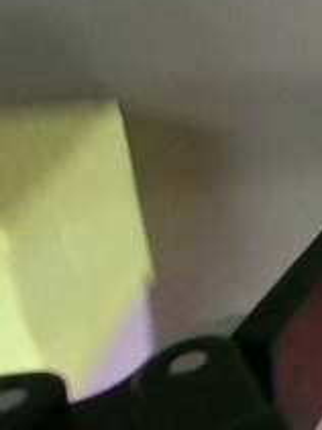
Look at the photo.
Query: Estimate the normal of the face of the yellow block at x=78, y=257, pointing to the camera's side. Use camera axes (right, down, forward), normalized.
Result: (0.93, -0.07, -0.36)
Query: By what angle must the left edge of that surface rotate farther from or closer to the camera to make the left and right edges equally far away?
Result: Turn it farther from the camera by 65 deg.
